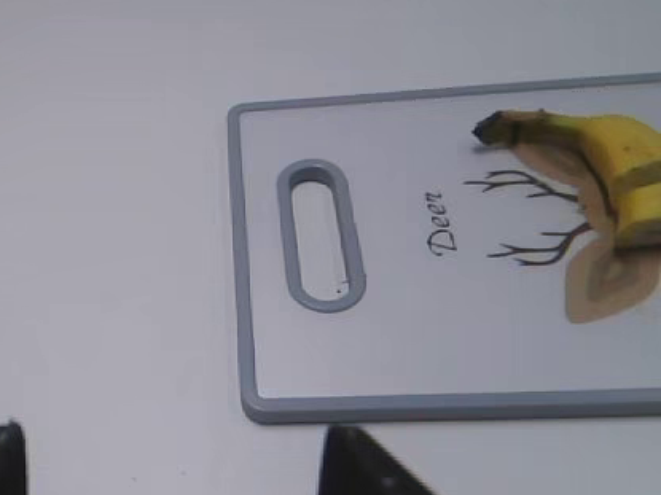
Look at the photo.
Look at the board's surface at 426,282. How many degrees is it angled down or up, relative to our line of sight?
39 deg up
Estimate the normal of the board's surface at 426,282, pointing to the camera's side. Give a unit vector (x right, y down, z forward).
[0.06, -0.66, -0.75]
